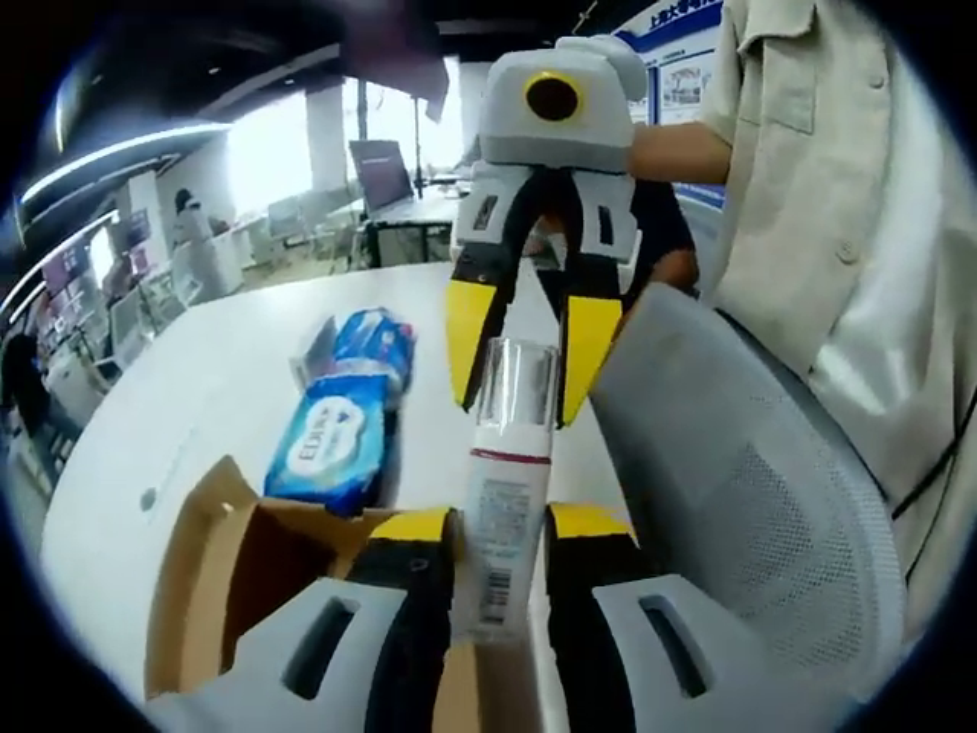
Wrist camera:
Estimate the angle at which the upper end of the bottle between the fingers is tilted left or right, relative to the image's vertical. 4° right
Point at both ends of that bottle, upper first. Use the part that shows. <518, 338> and <496, 641>
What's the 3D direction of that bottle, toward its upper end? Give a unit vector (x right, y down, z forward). (0.08, -0.98, 0.20)
